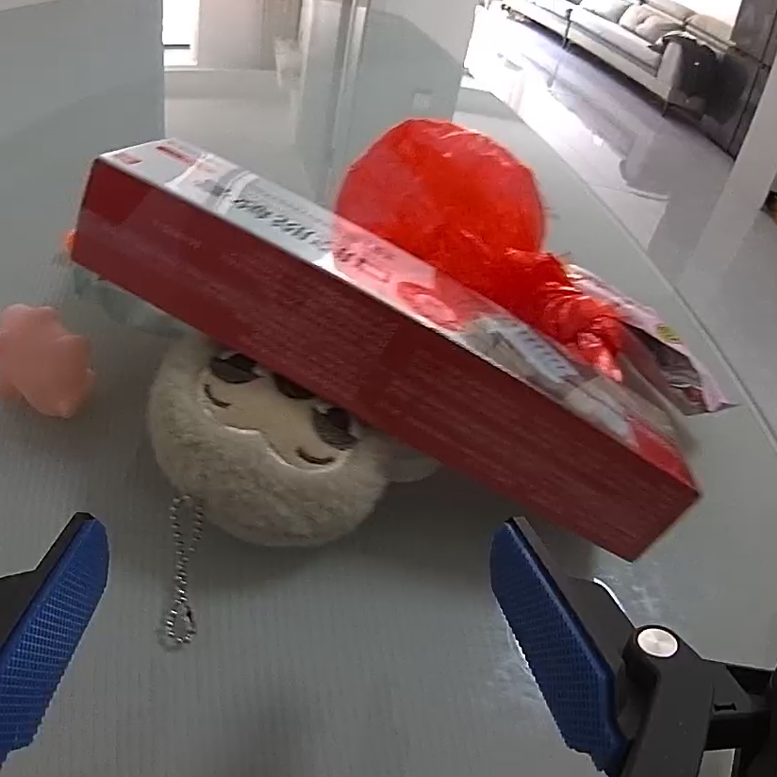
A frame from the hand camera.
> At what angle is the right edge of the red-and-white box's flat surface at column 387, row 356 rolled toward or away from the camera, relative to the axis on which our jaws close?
Toward by 13°
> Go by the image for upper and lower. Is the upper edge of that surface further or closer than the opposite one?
Closer
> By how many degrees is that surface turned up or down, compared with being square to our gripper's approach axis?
Down by 9°
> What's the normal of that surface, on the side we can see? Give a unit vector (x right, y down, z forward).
[-0.08, 0.42, -0.90]
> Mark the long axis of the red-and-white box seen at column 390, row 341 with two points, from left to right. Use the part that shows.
column 89, row 171 and column 680, row 525
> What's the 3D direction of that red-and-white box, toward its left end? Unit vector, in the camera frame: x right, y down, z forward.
[-0.85, -0.51, -0.13]
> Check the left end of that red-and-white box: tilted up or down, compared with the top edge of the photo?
Up
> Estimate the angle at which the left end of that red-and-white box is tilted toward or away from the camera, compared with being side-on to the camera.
Toward by 8°
